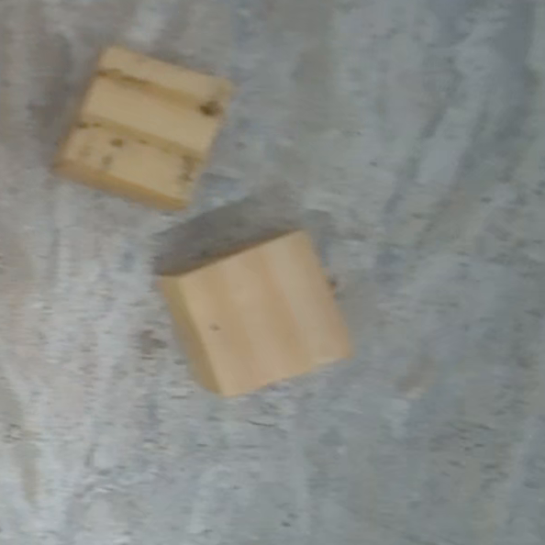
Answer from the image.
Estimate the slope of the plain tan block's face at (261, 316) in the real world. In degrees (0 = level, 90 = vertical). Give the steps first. Normal (right, down, forward): [0.47, 0.04, -0.88]
Up: [0.48, 0.05, -0.88]
Result: 1 degree
